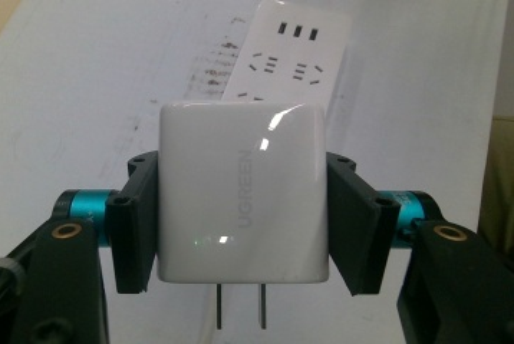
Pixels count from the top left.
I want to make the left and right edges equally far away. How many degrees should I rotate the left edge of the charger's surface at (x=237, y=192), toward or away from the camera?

Turn it 2° away from the camera

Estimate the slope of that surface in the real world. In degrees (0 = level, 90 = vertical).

13°

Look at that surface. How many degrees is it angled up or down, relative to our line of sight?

2° up

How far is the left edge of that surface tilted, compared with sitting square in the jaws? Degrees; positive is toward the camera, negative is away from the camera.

-3

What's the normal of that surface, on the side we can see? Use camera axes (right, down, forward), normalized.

x=0.10, y=-0.11, z=-0.99

